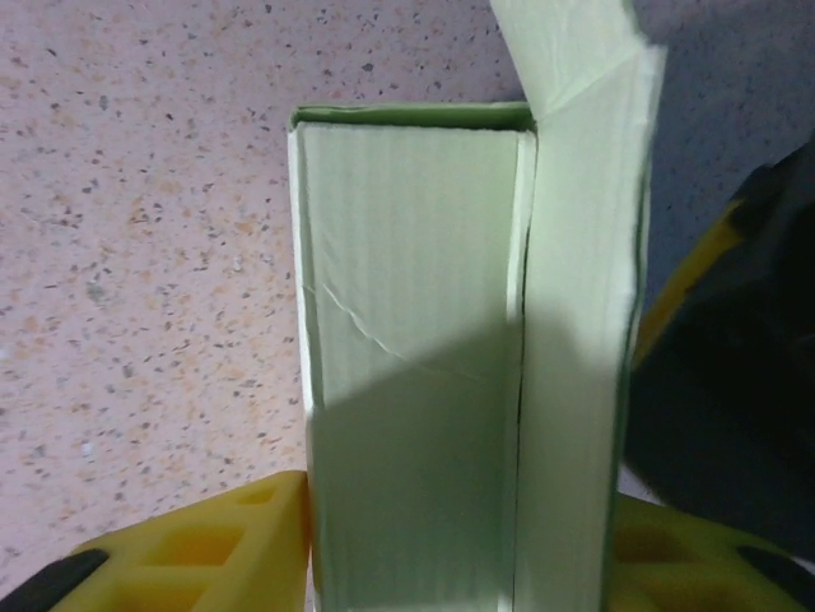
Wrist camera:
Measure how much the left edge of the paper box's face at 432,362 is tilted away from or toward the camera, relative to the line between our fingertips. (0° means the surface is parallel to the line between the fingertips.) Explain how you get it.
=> Normal (right, down, forward): (0.05, 0.16, -0.99)
Line between the fingertips: (1.00, -0.01, -0.01)
Result: 3 degrees toward the camera.
